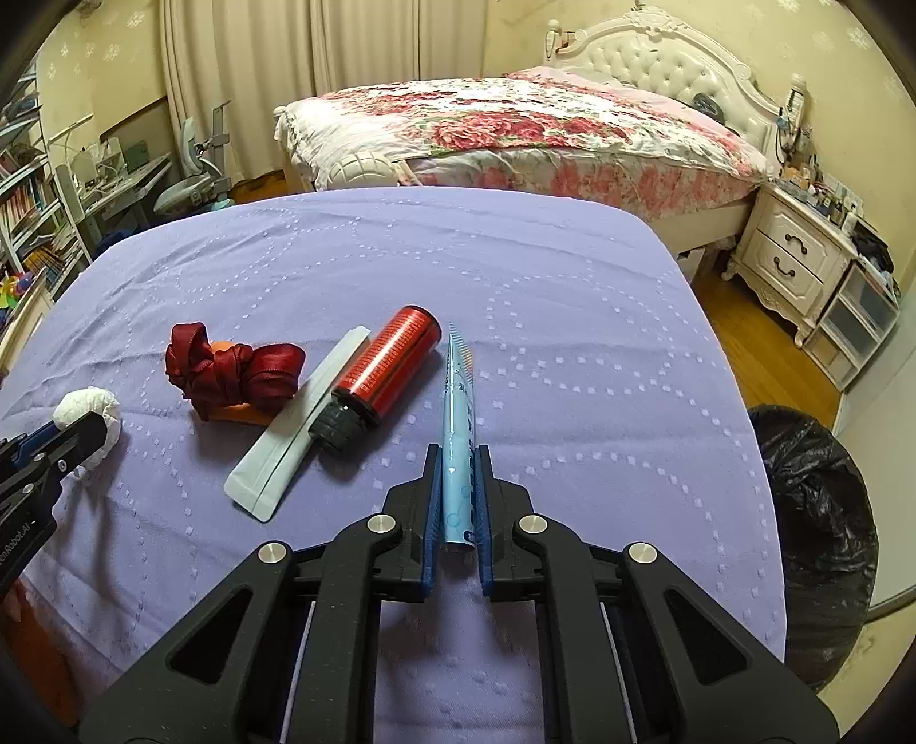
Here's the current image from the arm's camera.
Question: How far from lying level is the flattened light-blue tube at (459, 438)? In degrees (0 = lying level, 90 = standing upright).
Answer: 4 degrees

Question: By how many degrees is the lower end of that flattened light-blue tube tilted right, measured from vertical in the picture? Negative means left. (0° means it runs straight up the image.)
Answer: -1

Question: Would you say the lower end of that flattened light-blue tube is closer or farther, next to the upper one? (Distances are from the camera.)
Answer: Closer

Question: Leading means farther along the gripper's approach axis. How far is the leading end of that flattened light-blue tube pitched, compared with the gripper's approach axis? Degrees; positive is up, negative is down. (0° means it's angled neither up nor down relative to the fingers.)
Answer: 32

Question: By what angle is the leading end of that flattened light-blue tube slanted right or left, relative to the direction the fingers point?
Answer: Right by 1 degree

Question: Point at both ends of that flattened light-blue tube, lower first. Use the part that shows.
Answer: (456, 546) and (461, 328)

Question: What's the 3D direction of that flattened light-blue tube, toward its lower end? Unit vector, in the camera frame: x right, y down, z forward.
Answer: [-0.02, 0.74, -0.68]

